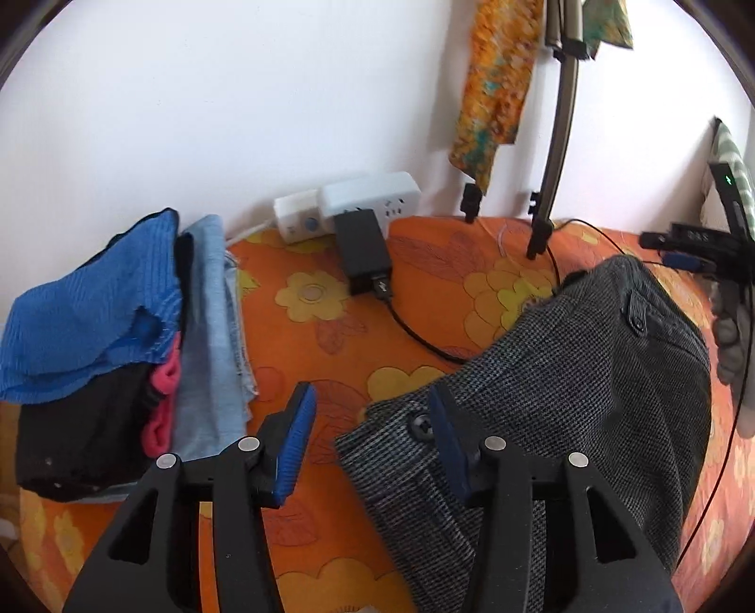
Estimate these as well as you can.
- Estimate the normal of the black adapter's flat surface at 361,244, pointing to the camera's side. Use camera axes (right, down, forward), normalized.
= [0.03, -0.41, -0.91]
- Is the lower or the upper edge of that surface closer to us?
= the lower edge
